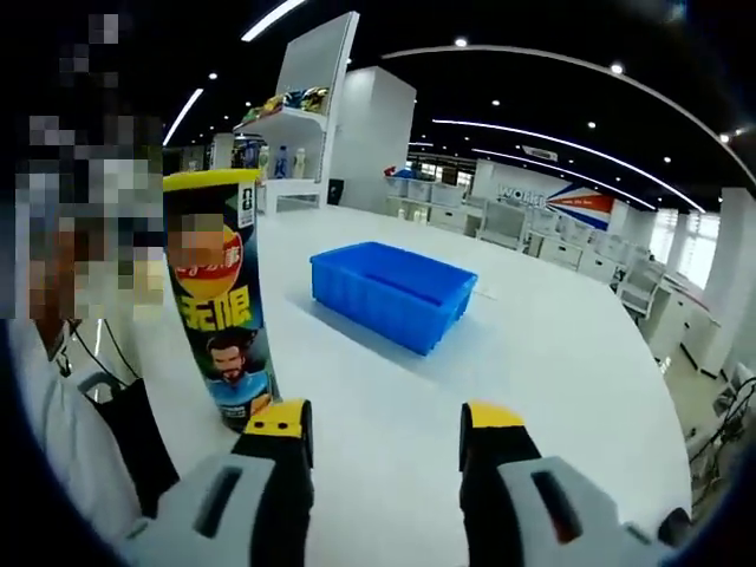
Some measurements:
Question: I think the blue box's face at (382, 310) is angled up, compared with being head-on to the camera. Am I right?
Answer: No

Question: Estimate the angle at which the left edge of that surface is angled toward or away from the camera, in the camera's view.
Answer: Away by 39°

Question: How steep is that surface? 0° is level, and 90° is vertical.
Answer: 88°

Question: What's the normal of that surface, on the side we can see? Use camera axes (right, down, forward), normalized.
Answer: [-0.59, 0.31, -0.75]

